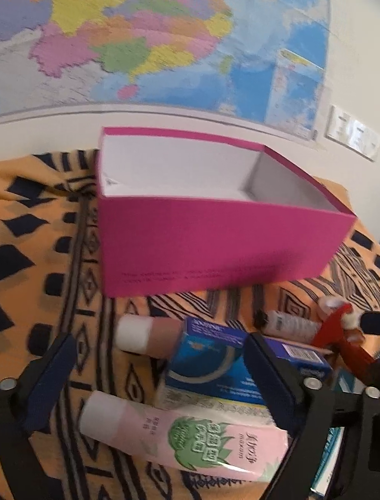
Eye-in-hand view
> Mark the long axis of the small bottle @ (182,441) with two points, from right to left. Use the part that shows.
(286,452) and (82,410)
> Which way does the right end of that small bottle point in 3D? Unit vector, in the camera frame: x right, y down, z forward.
x=0.94, y=0.34, z=0.08
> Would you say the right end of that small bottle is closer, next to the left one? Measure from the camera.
No
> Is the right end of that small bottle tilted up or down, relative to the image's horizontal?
Down
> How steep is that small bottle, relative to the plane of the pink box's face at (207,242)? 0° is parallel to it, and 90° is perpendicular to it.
26°
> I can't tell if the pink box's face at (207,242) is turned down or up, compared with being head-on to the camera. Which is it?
Down
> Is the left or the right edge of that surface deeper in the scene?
The right edge
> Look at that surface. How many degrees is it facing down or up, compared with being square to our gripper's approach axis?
32° down
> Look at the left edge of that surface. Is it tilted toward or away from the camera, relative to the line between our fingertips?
Toward the camera
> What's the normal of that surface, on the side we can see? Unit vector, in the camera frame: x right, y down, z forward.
x=0.28, y=0.66, z=-0.70
